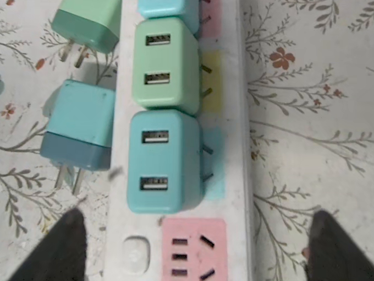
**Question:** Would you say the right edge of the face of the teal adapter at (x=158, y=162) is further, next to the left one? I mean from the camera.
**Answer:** No.

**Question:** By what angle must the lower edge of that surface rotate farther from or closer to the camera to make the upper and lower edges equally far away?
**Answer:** Turn it 2° farther from the camera.

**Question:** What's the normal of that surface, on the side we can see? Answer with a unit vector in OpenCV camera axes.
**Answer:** [-0.22, -0.08, -0.97]

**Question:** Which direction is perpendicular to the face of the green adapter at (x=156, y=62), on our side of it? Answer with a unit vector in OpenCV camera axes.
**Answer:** [-0.25, -0.10, -0.96]

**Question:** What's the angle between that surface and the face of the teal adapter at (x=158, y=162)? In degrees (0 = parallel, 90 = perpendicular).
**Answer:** 2°.

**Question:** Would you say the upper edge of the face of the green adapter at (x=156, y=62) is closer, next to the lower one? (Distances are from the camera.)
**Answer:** No.

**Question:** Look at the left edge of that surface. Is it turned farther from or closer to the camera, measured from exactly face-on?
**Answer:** Farther.

